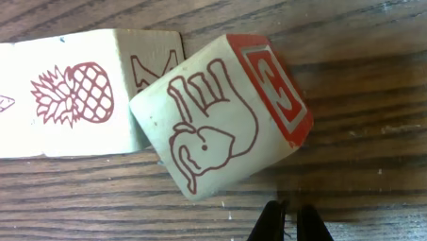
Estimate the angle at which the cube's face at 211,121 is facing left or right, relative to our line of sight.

left by 27 degrees

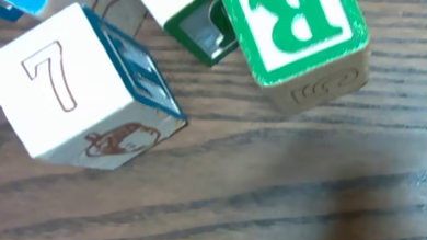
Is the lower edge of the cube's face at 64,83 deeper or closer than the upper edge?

closer

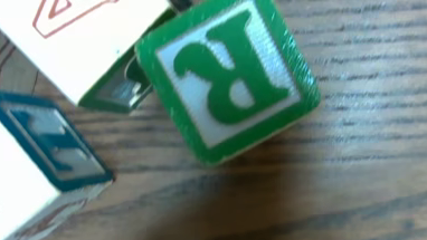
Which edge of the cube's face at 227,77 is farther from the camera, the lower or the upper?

upper

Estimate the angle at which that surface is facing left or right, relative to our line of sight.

left by 7 degrees

